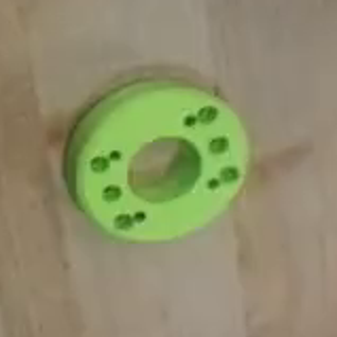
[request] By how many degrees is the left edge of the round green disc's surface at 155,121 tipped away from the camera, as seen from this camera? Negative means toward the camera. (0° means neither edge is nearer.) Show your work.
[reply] Normal (right, down, forward): [0.47, 0.39, -0.79]
Result: -30
